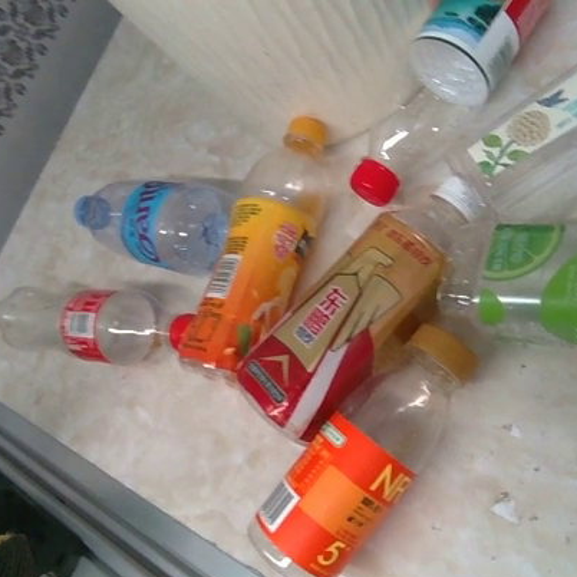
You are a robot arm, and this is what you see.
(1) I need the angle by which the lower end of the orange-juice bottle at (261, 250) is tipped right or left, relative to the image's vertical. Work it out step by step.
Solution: Ends: lower (212, 374); upper (313, 118)
Result: left by 22°
